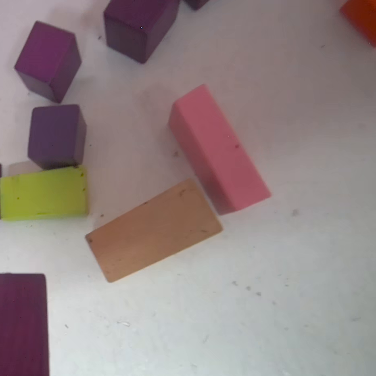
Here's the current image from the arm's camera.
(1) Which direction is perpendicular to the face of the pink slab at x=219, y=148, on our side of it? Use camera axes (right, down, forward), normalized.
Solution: (0.15, -0.13, -0.98)
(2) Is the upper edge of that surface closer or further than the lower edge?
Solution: further
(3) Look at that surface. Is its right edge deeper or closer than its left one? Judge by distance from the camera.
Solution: deeper
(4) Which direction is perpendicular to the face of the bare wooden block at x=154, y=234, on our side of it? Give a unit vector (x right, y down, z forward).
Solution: (0.16, -0.13, -0.98)
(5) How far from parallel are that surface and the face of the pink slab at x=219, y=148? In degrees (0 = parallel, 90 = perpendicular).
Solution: 1°
